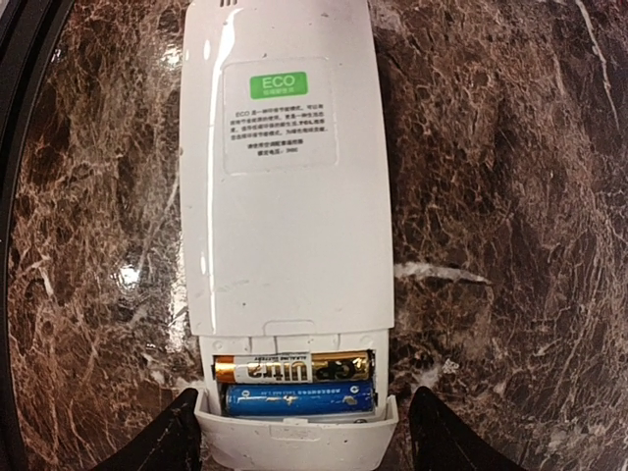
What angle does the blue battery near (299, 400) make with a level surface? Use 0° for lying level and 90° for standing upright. 0 deg
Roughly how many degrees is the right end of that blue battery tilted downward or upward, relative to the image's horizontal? up by 2 deg
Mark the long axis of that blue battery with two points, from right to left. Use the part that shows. (373, 395) and (225, 400)
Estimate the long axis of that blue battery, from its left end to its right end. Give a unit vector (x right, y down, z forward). x=1.00, y=-0.06, z=0.01
